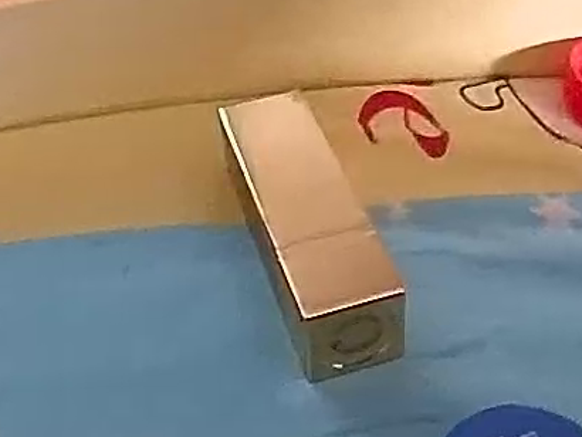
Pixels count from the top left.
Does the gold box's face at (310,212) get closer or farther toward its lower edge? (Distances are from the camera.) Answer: Closer.
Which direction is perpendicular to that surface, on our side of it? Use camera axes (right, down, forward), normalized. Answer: x=-0.07, y=-0.71, z=-0.70
